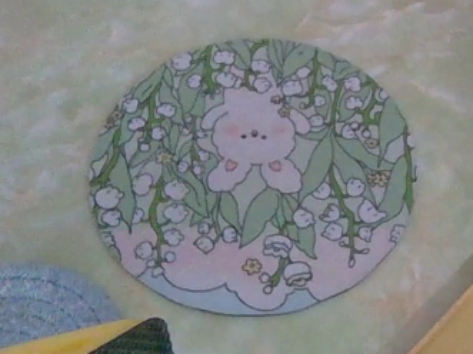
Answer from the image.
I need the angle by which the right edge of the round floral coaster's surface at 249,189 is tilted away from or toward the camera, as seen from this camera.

3° toward

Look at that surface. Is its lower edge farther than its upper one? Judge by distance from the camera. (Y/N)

N

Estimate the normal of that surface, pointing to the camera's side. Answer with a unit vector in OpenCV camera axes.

[-0.06, -0.44, -0.90]

